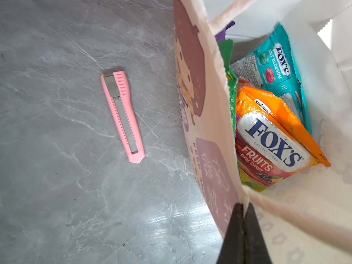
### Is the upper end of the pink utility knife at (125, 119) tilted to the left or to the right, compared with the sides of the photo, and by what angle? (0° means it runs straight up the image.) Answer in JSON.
{"direction": "left", "degrees": 17}

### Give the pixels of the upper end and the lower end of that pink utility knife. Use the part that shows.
(111, 72) and (138, 163)

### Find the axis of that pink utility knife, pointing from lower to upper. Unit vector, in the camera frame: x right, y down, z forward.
[-0.28, -0.95, -0.11]

